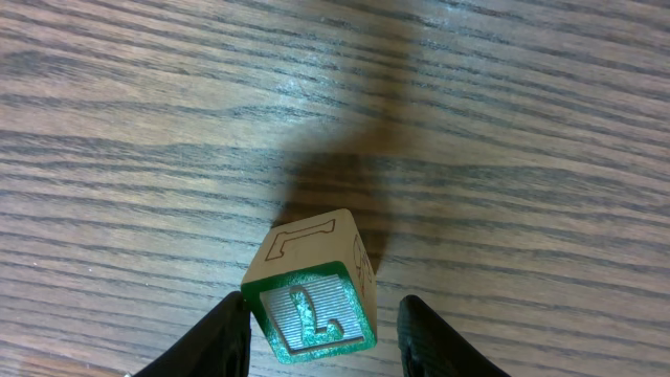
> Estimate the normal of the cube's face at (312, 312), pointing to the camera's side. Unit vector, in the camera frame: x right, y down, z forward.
(-0.07, 0.30, -0.95)
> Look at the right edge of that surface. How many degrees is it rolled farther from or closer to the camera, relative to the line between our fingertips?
Closer by 4 deg.
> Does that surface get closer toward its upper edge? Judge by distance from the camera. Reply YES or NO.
YES
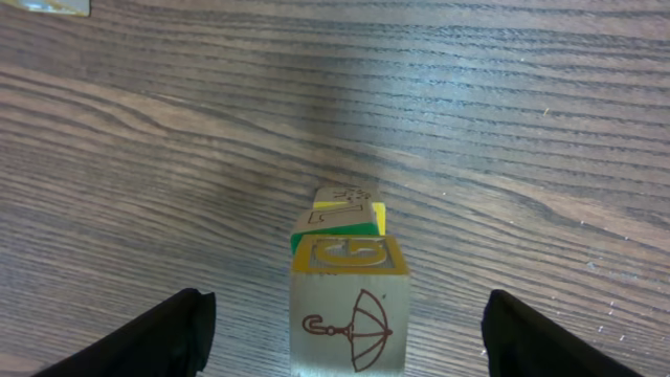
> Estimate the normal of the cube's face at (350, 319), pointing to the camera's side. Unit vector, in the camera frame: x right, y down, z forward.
(-0.02, 0.08, -1.00)
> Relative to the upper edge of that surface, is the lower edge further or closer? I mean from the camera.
Further.
